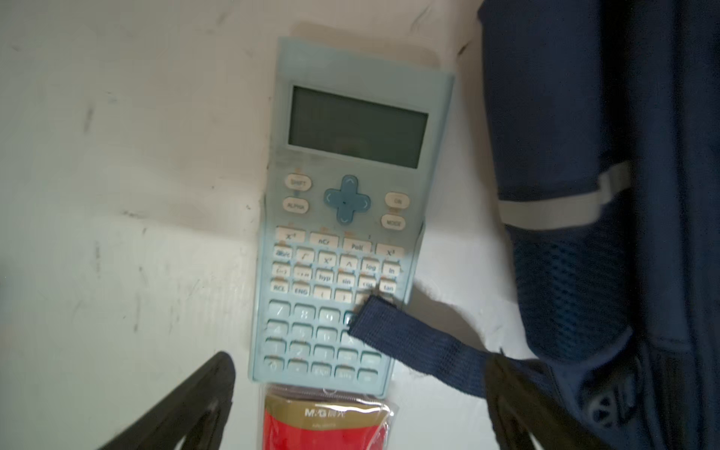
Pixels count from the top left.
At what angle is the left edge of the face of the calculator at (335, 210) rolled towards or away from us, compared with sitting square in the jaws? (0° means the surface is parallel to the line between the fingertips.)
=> 3 degrees towards
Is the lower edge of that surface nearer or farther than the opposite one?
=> farther
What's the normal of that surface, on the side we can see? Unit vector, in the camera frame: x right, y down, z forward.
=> x=0.06, y=0.26, z=-0.96
